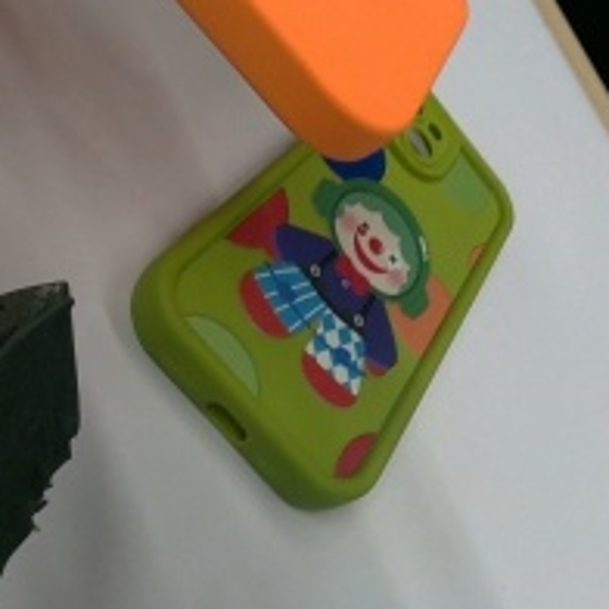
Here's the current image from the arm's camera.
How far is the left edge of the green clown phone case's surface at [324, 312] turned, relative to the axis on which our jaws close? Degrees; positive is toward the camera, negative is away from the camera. 37
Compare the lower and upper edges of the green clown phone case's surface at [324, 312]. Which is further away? the upper edge
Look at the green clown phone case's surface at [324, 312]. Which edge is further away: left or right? the right edge
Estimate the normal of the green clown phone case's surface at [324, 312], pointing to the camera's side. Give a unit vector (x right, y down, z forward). [0.59, -0.33, -0.73]
